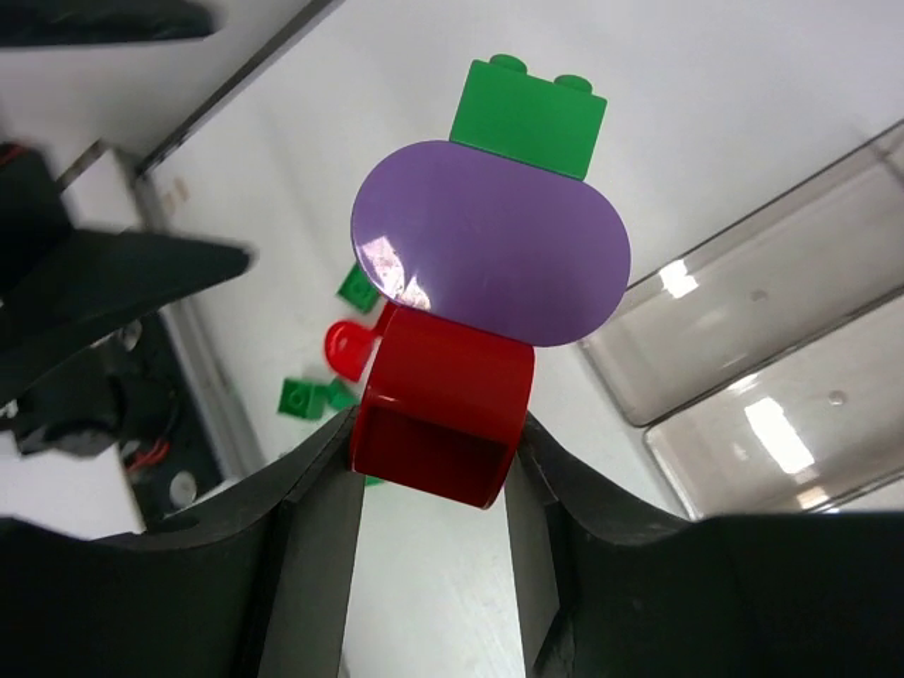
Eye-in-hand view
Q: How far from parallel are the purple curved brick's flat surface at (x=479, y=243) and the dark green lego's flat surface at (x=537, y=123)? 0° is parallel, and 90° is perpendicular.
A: 2°
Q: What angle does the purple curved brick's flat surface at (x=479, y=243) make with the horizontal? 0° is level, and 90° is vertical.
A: 22°
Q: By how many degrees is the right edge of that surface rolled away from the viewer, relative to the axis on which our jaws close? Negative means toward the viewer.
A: -1
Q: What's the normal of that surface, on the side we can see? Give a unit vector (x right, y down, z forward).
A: x=-0.02, y=0.03, z=-1.00
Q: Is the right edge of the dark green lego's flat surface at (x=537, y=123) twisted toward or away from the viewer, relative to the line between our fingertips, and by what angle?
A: away from the viewer by 1°
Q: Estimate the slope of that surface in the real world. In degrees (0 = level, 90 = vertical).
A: 23°
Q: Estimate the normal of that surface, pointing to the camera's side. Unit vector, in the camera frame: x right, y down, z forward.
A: x=0.00, y=0.03, z=-1.00
